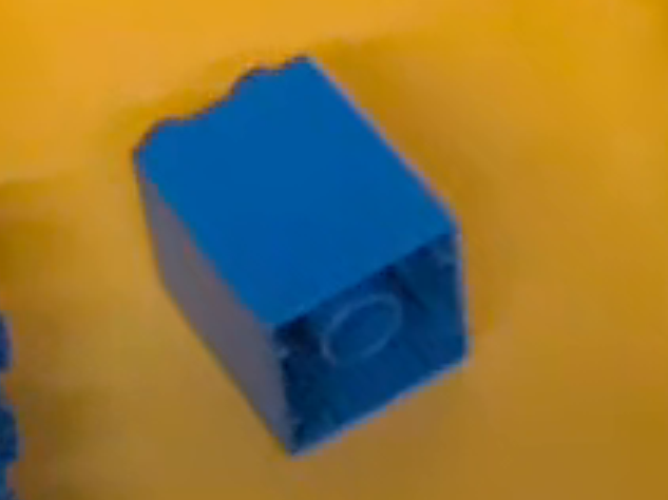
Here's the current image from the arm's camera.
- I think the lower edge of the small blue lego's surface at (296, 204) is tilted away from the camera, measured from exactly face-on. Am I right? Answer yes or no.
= No
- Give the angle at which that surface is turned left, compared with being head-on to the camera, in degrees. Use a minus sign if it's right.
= 10
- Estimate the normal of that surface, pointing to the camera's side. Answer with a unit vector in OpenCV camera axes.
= x=-0.13, y=-0.58, z=-0.80
